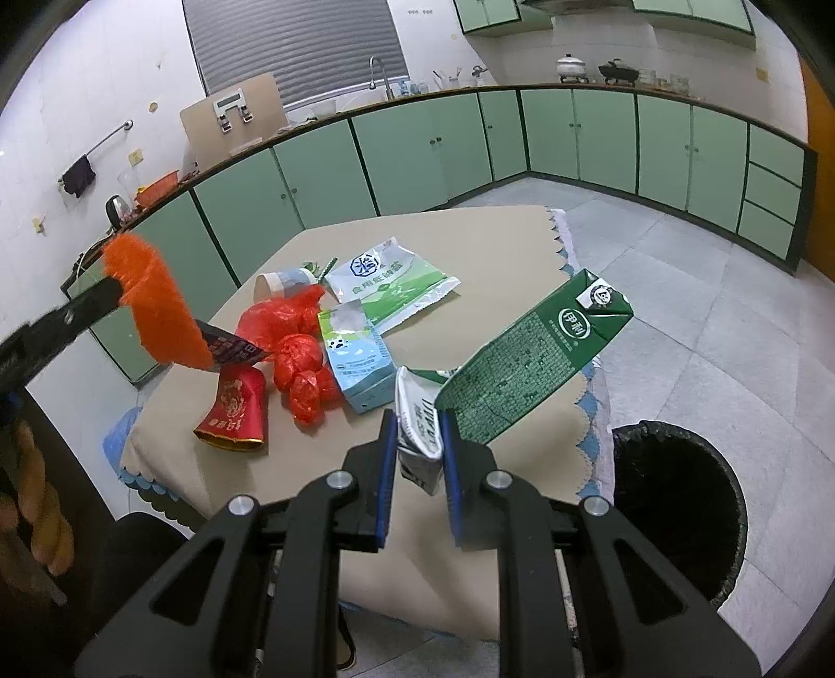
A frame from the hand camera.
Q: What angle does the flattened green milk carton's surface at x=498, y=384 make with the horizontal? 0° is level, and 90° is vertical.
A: 35°.
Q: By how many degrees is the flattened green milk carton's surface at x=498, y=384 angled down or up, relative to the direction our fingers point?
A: 28° up.
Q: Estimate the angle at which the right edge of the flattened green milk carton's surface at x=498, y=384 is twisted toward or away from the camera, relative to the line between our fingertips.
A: 2° toward.
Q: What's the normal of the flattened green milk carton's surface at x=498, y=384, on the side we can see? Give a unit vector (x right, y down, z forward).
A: (-0.03, -0.24, -0.97)
